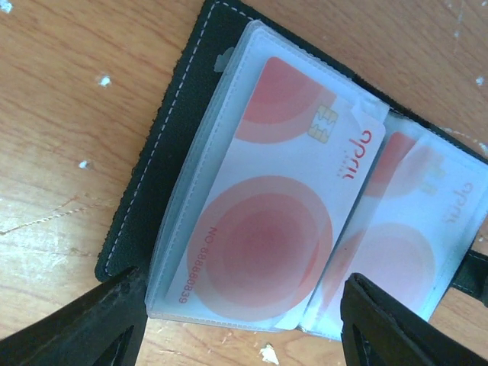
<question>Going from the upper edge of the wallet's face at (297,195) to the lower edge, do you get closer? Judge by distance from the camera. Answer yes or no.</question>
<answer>No.</answer>
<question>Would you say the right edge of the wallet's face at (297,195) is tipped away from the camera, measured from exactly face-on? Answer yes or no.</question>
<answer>Yes.</answer>
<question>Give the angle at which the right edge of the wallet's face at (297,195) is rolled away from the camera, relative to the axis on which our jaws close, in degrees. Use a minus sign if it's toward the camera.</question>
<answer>19</answer>
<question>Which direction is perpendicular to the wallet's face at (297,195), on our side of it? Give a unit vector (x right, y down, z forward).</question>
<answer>x=0.31, y=0.21, z=-0.93</answer>
